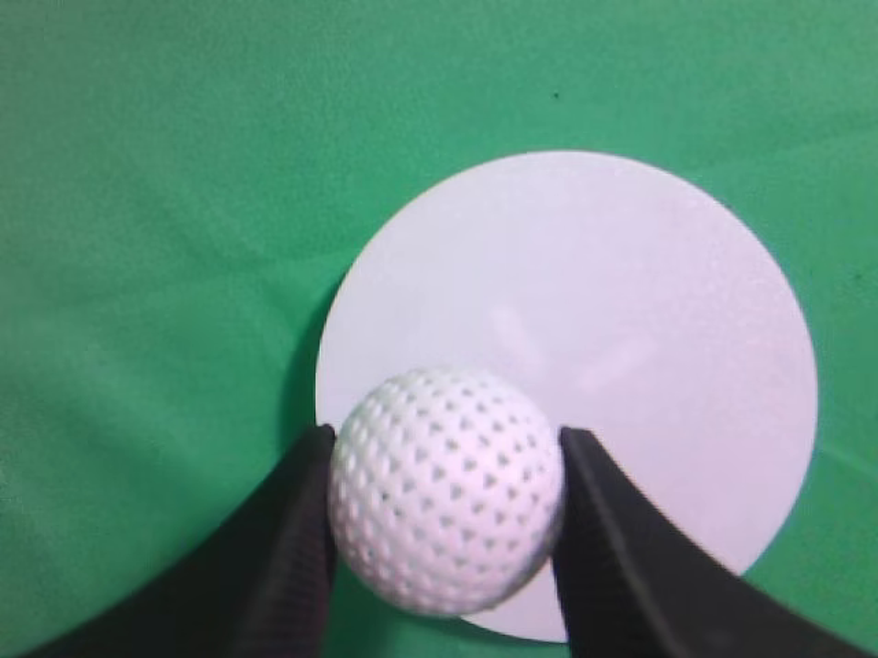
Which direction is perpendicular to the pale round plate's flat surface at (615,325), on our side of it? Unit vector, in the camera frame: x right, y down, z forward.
[-0.15, 0.09, -0.98]
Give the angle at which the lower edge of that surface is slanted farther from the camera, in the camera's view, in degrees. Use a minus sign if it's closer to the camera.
5
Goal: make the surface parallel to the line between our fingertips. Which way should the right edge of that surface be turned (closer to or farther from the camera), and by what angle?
turn it 8 deg farther from the camera
